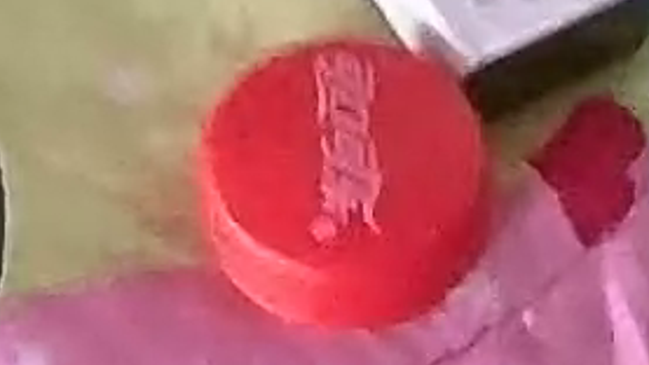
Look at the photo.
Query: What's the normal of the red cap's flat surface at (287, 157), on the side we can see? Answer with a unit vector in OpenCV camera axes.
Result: x=0.00, y=-0.43, z=-0.90
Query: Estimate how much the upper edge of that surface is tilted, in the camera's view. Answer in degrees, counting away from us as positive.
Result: 26
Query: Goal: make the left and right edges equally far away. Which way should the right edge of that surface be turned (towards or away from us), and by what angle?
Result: Turn it away from us by 1 degree.
